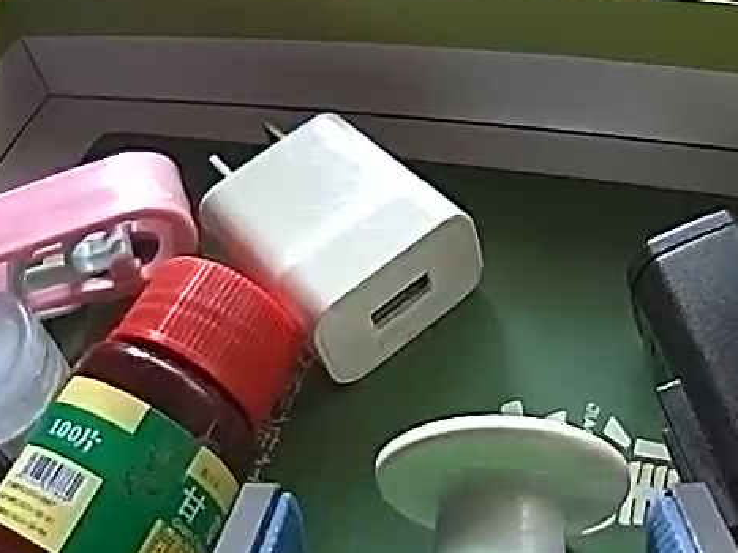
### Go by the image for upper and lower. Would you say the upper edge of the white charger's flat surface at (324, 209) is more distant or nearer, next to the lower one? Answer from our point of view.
more distant

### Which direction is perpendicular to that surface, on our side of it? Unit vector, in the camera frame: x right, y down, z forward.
x=-0.21, y=-0.62, z=-0.75

